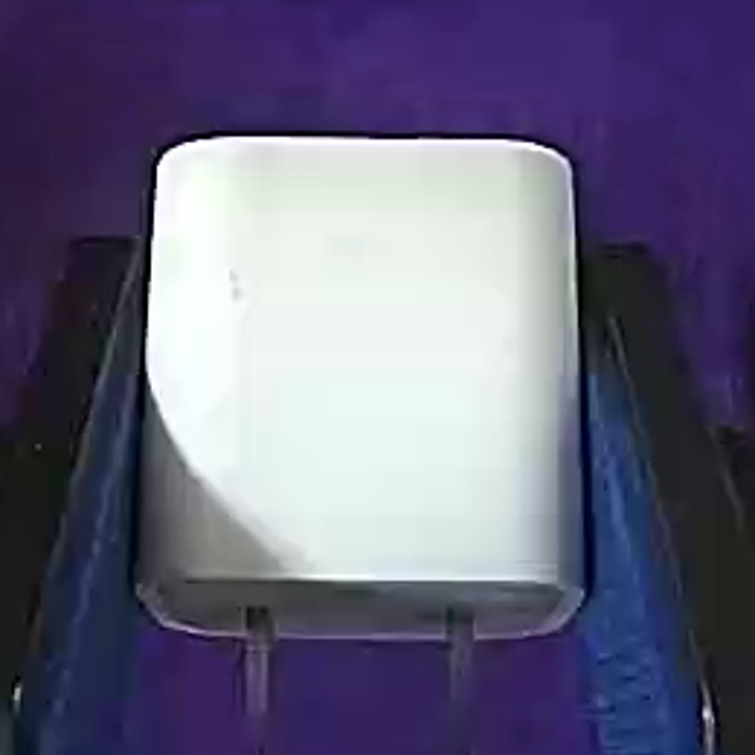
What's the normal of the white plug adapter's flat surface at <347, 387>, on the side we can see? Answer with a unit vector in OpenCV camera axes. [0.01, -0.21, -0.98]
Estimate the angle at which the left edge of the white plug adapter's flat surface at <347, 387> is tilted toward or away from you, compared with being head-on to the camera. 0 deg.
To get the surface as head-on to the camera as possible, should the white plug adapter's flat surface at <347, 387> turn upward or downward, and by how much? Turn it 12 deg down.
